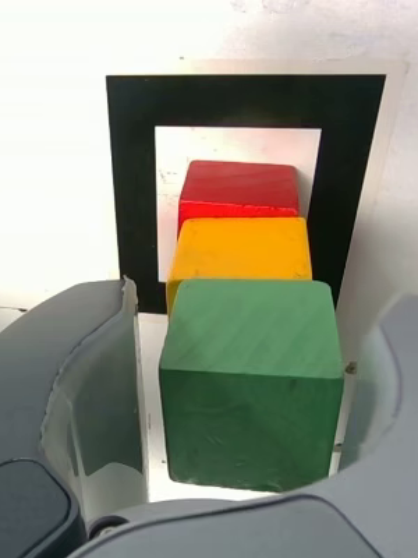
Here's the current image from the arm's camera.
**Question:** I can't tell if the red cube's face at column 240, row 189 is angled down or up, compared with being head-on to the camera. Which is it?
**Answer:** Up.

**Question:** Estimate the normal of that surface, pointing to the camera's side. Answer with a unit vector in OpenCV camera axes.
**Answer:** [0.05, -0.85, -0.53]

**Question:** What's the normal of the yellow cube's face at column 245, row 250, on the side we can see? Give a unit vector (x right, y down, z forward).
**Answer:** [-0.03, -0.86, -0.51]

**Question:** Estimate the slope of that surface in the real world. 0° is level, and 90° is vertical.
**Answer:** 89 degrees.

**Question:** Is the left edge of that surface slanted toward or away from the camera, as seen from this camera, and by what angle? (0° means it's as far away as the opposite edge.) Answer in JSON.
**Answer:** {"direction": "none", "degrees": 0}

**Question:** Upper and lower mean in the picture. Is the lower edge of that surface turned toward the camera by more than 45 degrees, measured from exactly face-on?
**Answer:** Yes.

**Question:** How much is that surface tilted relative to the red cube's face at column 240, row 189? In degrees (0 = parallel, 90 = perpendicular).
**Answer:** 5 degrees.

